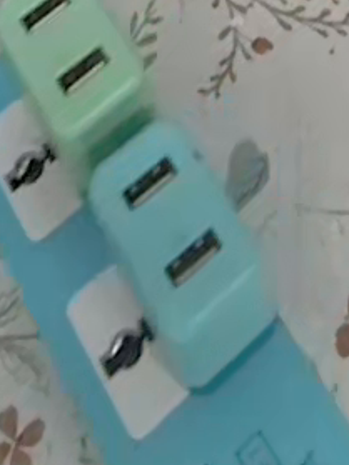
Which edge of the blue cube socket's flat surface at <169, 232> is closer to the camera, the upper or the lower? Lower
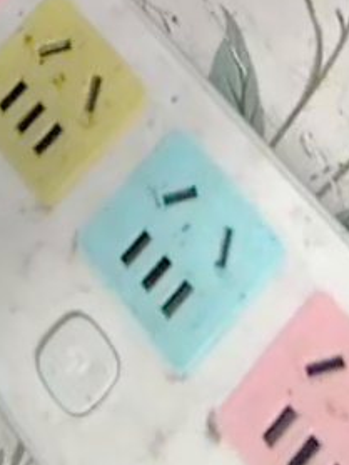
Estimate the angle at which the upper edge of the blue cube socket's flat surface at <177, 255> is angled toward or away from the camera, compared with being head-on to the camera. Away by 4 degrees
